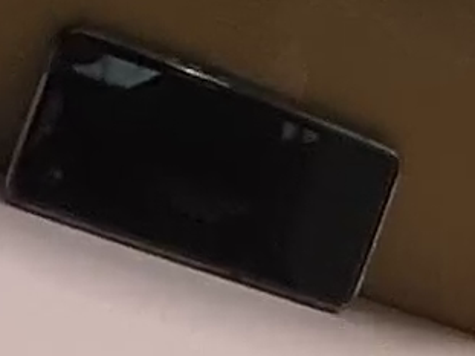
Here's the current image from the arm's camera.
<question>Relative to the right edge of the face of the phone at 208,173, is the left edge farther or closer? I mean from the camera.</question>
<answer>Closer</answer>
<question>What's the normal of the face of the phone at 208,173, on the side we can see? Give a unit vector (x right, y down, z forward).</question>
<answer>x=0.32, y=0.13, z=-0.94</answer>
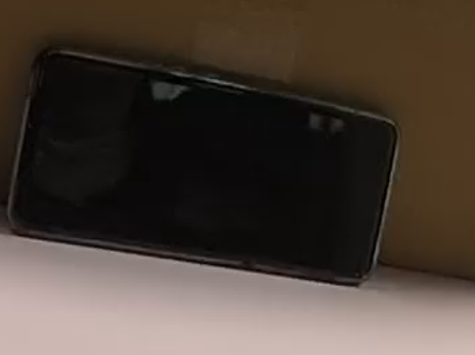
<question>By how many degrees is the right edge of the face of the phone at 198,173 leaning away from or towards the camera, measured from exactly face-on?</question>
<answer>Away from the camera by 15°</answer>
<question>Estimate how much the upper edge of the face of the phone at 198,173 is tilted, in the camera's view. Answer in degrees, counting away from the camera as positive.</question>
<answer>-4</answer>
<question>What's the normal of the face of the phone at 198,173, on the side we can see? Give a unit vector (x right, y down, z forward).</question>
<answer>x=0.30, y=0.07, z=-0.95</answer>
